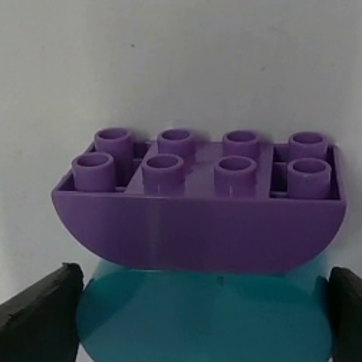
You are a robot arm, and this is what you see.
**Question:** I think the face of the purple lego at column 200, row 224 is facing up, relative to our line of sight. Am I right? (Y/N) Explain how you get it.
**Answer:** Normal (right, down, forward): [-0.18, 0.43, -0.89]
Result: N

